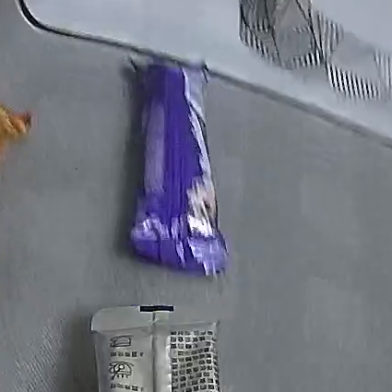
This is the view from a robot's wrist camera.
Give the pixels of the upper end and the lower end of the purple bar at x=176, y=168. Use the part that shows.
x=174, y=59 and x=178, y=277
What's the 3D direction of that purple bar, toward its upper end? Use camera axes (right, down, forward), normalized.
x=-0.03, y=-0.82, z=0.57
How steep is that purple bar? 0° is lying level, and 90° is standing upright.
6°
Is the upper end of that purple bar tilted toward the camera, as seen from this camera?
No
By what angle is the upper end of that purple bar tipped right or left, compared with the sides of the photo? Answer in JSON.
{"direction": "left", "degrees": 1}
